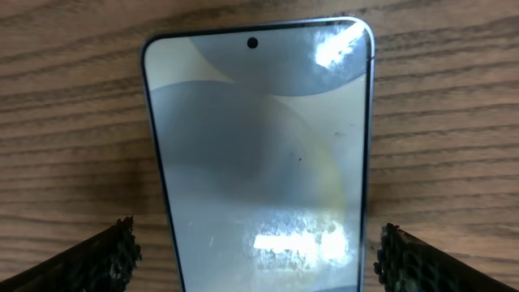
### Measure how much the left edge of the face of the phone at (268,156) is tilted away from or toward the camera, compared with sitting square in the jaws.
Away by 2°

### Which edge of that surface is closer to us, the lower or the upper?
Upper

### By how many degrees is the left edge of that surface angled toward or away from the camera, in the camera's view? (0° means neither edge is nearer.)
0°

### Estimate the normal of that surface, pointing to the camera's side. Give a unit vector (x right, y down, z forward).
x=-0.04, y=0.28, z=-0.96

